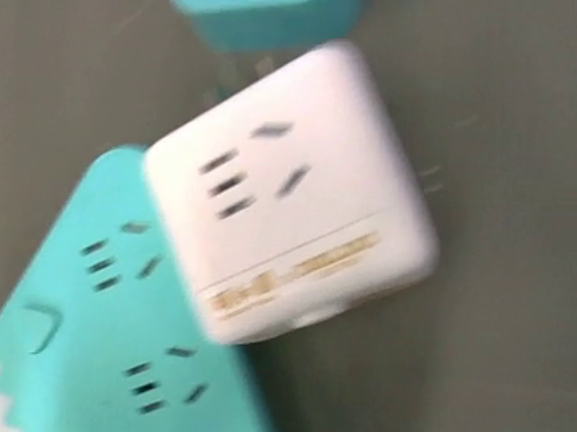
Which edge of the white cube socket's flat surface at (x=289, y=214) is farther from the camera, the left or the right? Left
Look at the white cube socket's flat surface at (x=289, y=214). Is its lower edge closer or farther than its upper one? Closer
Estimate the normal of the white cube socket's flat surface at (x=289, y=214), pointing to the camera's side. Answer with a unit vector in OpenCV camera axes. [-0.16, -0.19, -0.97]
